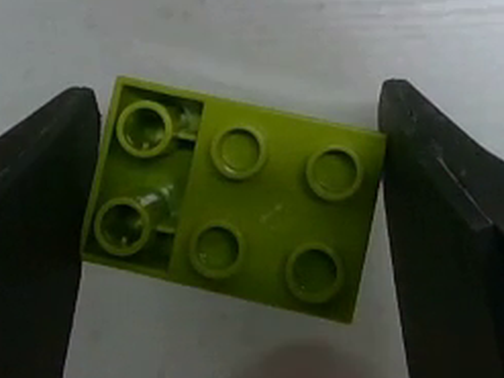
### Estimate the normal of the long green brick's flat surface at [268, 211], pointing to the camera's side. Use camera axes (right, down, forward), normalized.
[-0.05, 0.12, -0.99]

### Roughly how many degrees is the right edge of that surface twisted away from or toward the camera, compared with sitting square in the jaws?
1° toward

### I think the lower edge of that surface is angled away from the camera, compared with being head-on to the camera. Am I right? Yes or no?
yes

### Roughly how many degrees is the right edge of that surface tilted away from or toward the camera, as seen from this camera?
2° toward

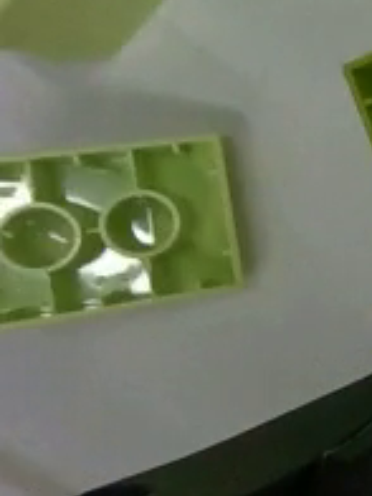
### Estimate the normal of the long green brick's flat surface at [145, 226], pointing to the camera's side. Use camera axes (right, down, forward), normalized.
[-0.26, 0.09, -0.96]

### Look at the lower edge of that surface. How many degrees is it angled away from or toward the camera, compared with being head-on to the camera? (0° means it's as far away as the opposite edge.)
4° away

